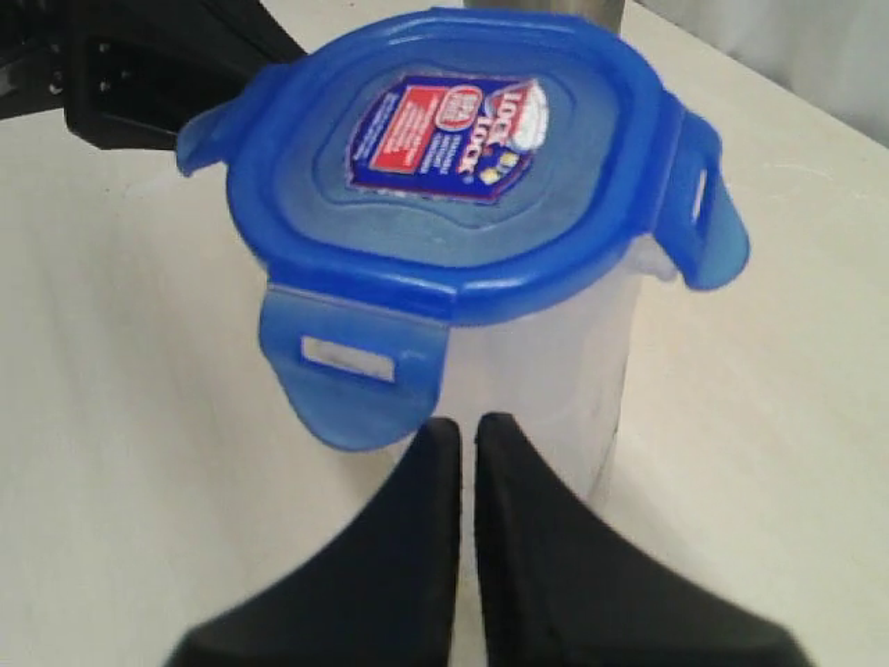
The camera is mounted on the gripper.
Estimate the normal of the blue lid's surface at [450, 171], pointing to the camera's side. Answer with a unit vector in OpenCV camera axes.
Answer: [-0.14, -0.58, -0.80]
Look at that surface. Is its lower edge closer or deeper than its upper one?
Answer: Closer.
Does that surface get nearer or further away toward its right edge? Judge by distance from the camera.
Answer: Nearer.
